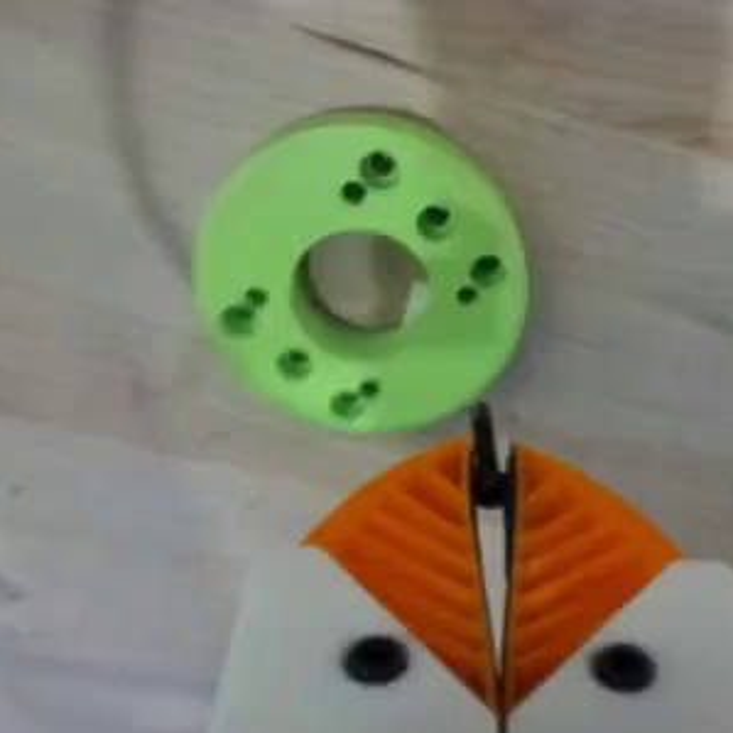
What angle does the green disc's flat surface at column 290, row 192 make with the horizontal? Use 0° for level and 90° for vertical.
0 deg.
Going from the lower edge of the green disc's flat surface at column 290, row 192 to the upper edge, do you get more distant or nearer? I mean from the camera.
Nearer.
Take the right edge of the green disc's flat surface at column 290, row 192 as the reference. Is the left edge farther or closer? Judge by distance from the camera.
Farther.
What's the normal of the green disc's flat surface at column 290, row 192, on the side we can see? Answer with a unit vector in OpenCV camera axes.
x=-0.09, y=0.47, z=-0.88
